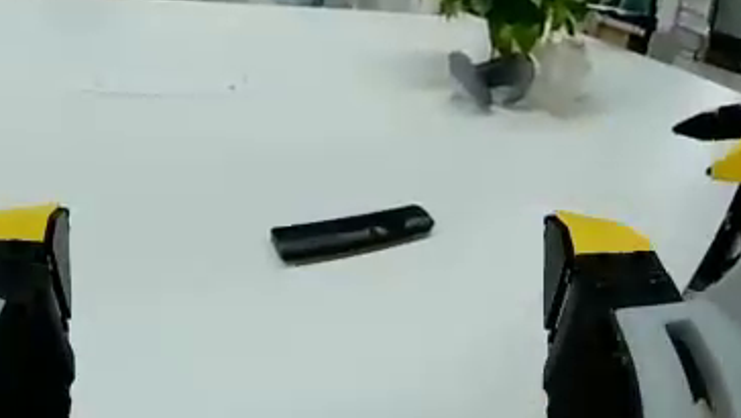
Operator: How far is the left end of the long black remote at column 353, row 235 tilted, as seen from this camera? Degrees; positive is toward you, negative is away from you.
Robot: 27
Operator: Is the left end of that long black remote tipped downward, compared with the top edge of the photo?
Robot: yes
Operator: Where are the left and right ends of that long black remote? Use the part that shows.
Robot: column 273, row 248 and column 432, row 217
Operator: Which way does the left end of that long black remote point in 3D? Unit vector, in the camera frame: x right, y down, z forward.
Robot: [-0.87, 0.16, -0.48]
